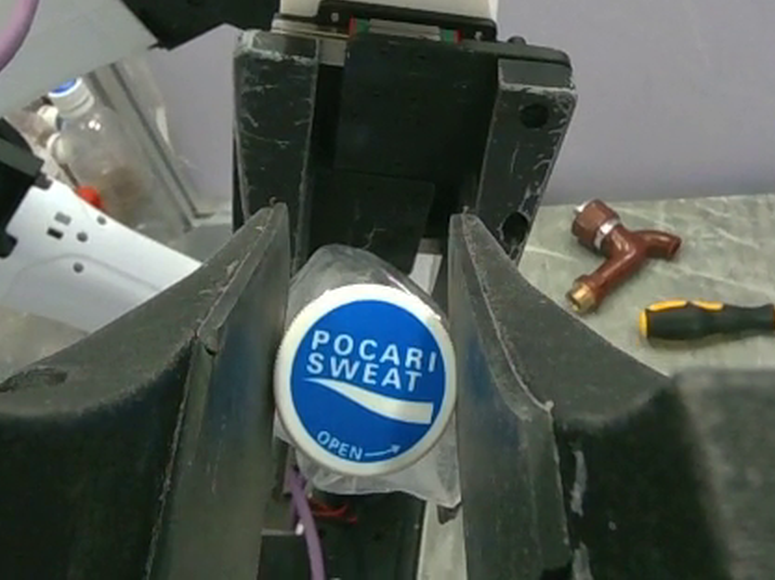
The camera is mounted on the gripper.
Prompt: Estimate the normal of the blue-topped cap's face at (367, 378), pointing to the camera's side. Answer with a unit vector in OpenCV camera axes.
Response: x=0.00, y=0.22, z=-0.97

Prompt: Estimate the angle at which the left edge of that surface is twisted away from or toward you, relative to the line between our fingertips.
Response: Toward by 2°

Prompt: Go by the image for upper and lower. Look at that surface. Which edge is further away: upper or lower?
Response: Lower

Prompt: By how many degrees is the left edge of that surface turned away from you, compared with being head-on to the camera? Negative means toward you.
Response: 1

